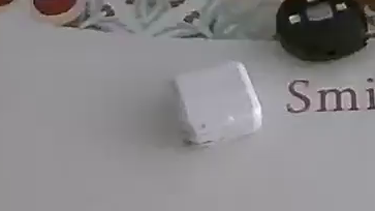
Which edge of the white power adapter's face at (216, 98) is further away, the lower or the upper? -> the upper edge
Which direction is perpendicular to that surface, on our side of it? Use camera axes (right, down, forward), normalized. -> (-0.11, -0.47, -0.87)
